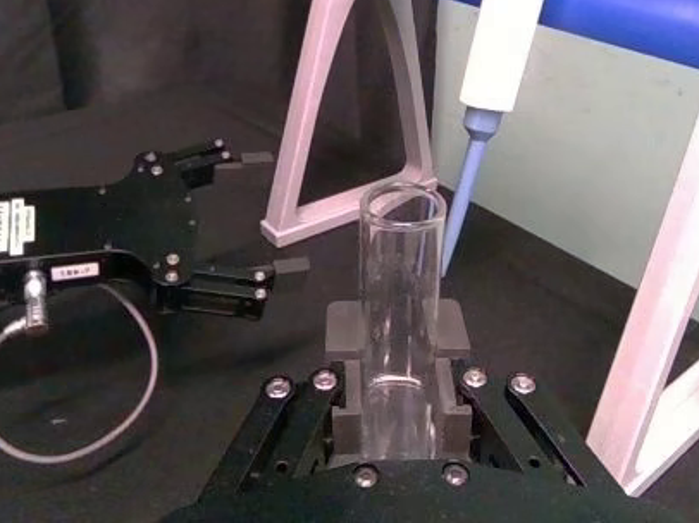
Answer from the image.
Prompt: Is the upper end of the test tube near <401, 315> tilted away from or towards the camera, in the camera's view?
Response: Towards the camera.

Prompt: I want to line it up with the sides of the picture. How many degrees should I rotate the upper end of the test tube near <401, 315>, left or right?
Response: Turn it left by 2°.

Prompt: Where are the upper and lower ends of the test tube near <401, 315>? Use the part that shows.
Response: <405, 183> and <396, 461>

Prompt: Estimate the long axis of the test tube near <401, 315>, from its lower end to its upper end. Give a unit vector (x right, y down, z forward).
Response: [0.01, -0.91, -0.42]

